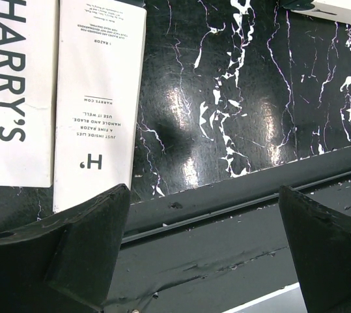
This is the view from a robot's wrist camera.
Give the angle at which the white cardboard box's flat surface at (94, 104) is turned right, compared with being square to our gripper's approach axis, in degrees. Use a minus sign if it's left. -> 21
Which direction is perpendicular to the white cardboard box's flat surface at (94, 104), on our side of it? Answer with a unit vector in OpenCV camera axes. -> (0.17, 0.21, -0.96)
